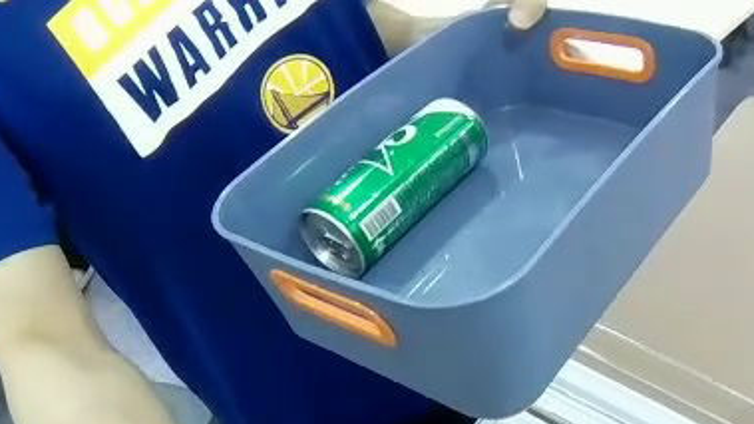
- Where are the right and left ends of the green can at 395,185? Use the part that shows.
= 475,113 and 319,259
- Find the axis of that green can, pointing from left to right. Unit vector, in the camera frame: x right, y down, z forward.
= x=0.63, y=-0.62, z=0.46
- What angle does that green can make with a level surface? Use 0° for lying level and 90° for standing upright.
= 2 deg.
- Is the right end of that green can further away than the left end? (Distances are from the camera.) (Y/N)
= Y
